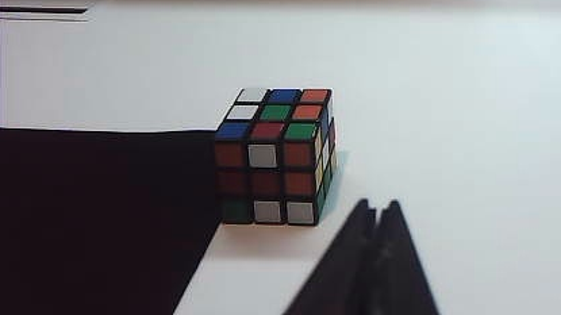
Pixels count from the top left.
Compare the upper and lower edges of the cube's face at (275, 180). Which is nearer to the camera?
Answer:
Upper
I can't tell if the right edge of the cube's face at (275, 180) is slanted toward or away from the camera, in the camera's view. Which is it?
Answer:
Toward
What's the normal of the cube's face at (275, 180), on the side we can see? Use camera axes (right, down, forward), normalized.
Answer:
x=-0.23, y=0.57, z=-0.79
